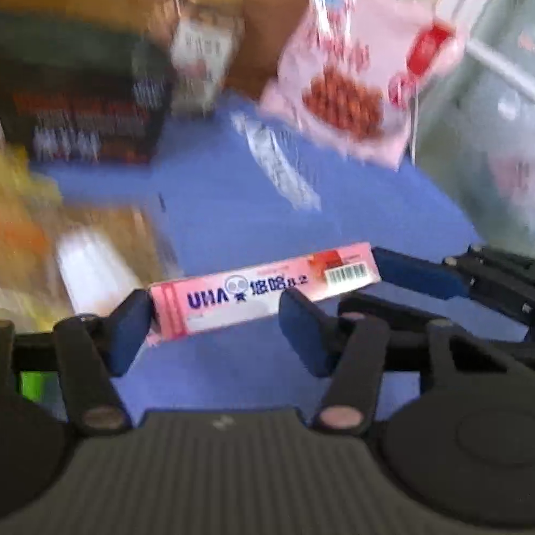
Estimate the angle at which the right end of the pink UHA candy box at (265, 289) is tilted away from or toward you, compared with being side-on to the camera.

Away from me by 36°.

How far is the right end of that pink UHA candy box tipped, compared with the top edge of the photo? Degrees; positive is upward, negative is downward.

14

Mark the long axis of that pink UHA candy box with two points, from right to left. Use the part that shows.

(374, 258) and (153, 315)

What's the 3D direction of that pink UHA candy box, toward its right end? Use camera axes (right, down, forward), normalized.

[0.81, -0.18, 0.56]

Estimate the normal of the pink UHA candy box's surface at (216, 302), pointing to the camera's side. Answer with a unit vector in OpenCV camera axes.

[0.49, -0.41, -0.77]

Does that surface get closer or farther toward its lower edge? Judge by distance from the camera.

Closer.

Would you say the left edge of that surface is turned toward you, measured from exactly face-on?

Yep.

